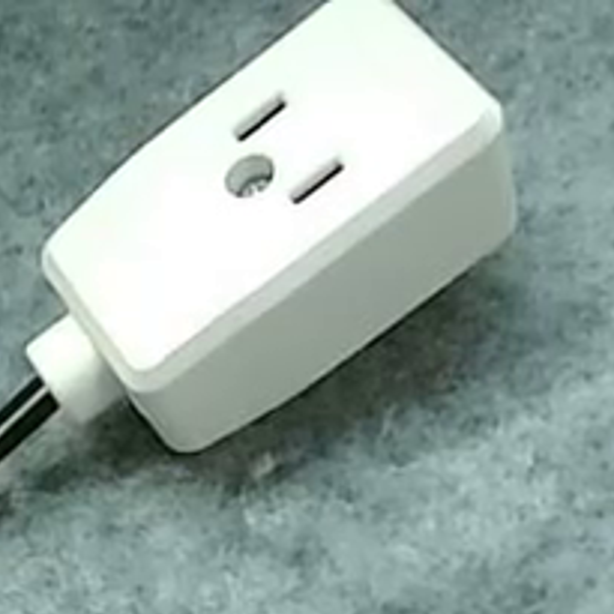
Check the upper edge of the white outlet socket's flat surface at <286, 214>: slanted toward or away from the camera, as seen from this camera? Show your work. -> Normal (right, down, forward): x=-0.25, y=-0.54, z=-0.80
Result: away from the camera
